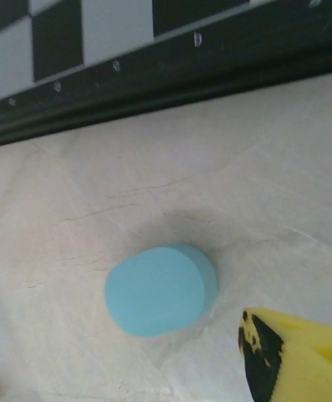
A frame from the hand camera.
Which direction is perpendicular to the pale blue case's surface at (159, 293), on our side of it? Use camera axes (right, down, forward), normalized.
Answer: x=-0.46, y=0.03, z=-0.89
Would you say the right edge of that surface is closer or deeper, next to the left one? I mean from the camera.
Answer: Closer
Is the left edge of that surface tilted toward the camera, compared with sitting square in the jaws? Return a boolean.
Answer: False
